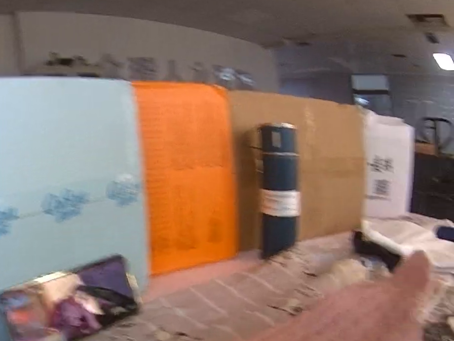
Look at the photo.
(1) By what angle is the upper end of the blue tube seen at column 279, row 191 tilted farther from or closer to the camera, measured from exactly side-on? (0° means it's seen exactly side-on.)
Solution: 8 deg closer.
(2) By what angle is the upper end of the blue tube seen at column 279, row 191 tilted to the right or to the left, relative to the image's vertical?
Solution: 1 deg right.
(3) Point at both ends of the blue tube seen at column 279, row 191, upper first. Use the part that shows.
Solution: column 277, row 122 and column 276, row 259
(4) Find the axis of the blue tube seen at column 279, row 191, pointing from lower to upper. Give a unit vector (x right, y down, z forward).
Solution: (-0.01, -1.00, -0.08)
